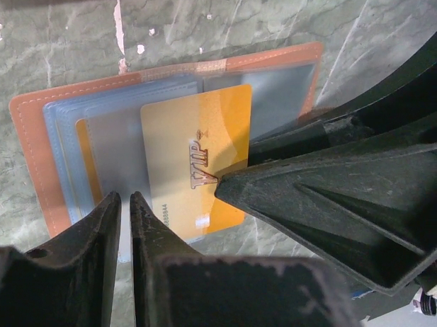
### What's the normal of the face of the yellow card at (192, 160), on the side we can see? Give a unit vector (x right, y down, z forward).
(0.38, 0.46, -0.81)

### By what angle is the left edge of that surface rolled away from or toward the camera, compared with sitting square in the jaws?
toward by 9 degrees

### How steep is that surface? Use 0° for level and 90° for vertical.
9 degrees

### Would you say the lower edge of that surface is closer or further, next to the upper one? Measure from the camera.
further

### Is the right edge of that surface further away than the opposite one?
yes

